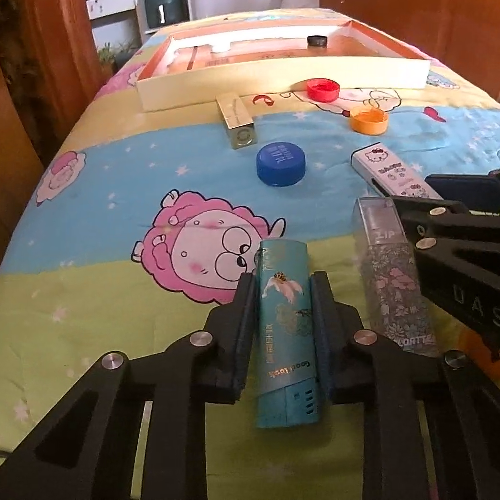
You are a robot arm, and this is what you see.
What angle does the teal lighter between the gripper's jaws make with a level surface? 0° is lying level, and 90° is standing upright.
0 degrees

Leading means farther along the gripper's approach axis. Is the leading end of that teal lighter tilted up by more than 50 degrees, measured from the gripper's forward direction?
no

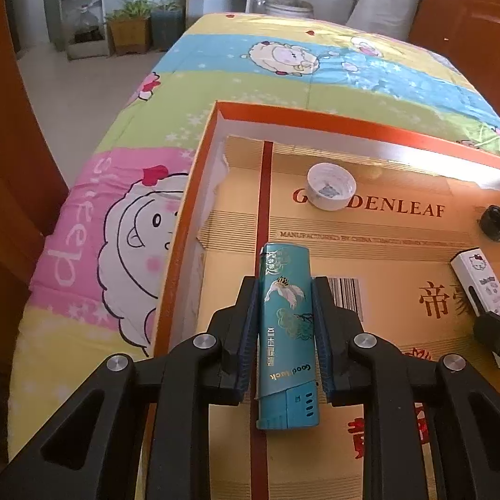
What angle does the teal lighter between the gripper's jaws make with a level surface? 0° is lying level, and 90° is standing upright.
7 degrees

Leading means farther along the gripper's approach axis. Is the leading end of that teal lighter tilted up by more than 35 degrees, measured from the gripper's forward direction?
yes

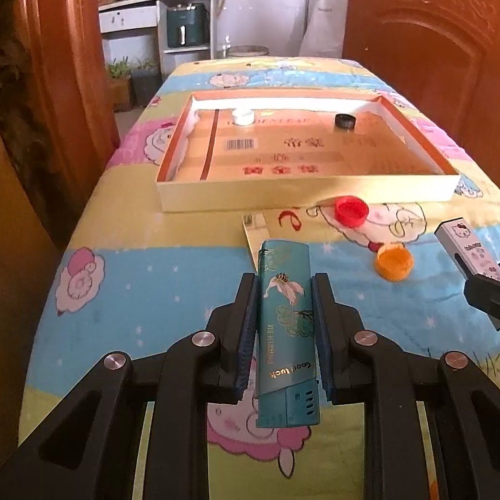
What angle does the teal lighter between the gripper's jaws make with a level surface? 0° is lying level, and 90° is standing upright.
10 degrees

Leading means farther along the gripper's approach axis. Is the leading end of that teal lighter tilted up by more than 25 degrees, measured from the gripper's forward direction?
yes

